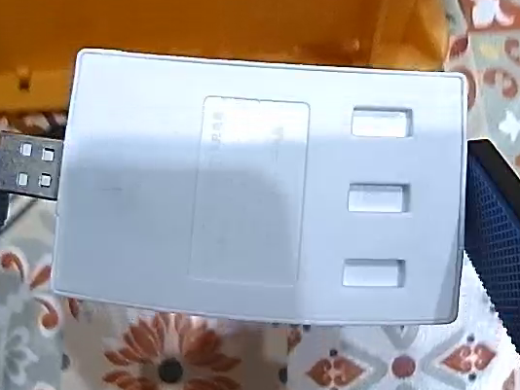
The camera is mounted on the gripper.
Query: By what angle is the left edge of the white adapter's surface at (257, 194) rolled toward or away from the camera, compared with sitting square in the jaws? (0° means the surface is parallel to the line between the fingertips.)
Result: away from the camera by 3°
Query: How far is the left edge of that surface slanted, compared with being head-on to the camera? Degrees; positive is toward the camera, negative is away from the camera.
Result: 0
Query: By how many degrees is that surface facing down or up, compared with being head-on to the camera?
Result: 0°
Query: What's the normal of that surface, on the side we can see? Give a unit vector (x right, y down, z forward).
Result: (0.01, 0.01, -1.00)
